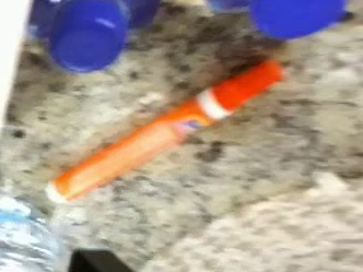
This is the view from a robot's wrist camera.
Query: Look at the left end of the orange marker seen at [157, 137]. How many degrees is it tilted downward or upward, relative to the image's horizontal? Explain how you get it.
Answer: Ends: left [50, 198]; right [280, 66]
Result: down by 30 deg
